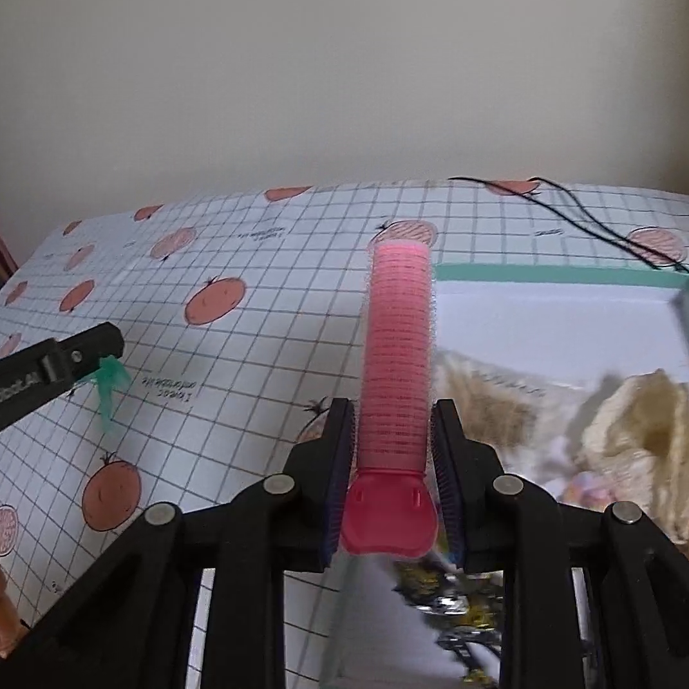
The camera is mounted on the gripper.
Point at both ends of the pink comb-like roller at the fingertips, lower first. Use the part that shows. (388,556) and (401,240)
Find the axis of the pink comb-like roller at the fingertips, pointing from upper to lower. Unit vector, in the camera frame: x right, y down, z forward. (-0.09, 0.92, -0.38)
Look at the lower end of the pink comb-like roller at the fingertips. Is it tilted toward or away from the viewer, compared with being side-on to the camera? toward
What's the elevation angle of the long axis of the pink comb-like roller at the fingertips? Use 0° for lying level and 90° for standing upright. 16°
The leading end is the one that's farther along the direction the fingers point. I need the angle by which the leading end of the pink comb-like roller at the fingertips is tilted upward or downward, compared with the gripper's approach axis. up by 47°
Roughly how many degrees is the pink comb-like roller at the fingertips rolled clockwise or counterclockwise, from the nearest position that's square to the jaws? CW by 3°
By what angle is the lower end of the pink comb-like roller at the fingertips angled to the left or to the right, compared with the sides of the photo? left by 2°
